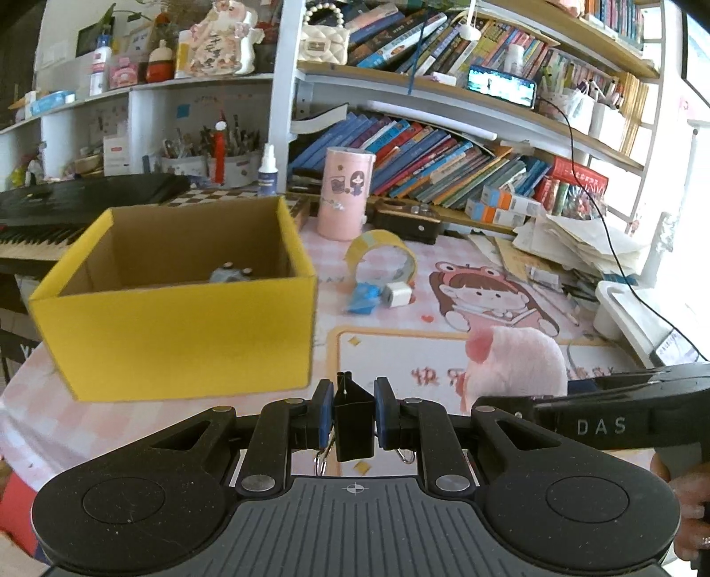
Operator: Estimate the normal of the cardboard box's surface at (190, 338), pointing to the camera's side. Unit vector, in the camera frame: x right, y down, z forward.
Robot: [0.31, 0.53, -0.79]
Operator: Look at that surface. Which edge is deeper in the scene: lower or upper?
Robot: the lower edge
